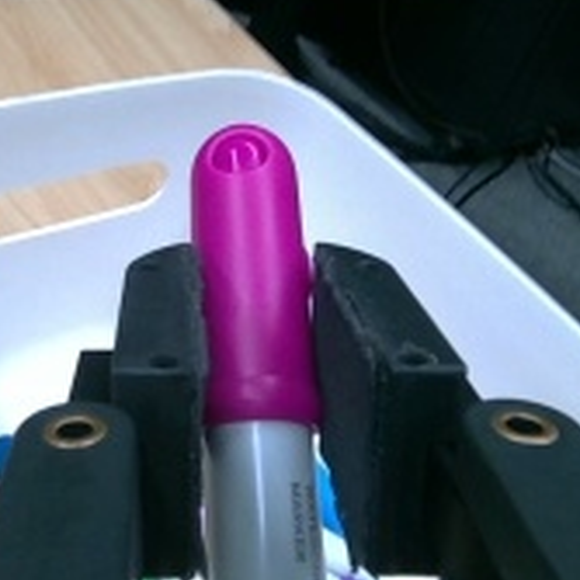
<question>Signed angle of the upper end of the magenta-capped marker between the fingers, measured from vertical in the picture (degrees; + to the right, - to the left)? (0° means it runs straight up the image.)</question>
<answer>-7</answer>
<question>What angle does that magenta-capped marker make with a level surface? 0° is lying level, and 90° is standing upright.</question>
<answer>19 deg</answer>
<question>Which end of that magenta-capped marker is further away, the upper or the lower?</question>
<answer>The upper end</answer>
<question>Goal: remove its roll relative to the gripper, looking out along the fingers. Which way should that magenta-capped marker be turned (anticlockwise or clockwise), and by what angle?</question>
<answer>Turn it 6 deg clockwise</answer>
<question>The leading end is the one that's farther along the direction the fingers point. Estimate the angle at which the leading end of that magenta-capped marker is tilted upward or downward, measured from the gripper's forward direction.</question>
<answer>47 deg upward</answer>
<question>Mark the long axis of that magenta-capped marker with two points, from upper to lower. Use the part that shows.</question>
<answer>column 236, row 126 and column 271, row 426</answer>
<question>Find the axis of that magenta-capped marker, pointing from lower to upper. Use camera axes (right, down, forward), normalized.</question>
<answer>x=-0.12, y=-0.92, z=0.36</answer>
